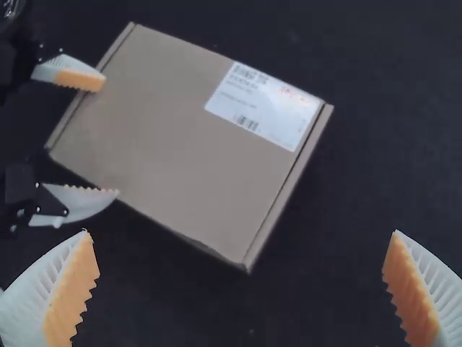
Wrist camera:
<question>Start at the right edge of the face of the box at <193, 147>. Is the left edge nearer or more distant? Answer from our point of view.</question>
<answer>more distant</answer>
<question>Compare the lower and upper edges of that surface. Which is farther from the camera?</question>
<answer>upper</answer>
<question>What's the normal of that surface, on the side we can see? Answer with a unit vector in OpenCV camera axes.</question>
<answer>x=-0.11, y=-0.28, z=-0.95</answer>
